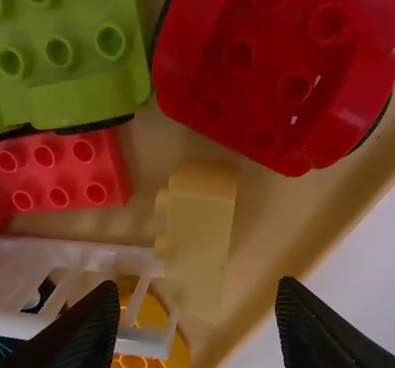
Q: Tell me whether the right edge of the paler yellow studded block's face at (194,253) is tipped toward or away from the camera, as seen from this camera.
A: toward the camera
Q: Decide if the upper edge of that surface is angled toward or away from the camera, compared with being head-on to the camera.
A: toward the camera
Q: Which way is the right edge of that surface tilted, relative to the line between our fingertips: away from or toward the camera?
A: toward the camera
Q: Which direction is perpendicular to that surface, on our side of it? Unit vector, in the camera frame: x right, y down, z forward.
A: [-0.22, 0.37, -0.90]
